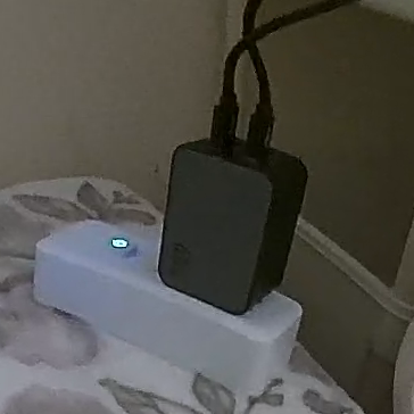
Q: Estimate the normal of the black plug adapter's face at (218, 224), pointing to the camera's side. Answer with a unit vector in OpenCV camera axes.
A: (-0.40, 0.27, -0.88)
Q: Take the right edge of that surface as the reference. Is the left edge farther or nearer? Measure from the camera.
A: Farther.
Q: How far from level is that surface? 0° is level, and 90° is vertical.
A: 89 deg.
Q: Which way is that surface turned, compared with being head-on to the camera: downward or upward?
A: Downward.
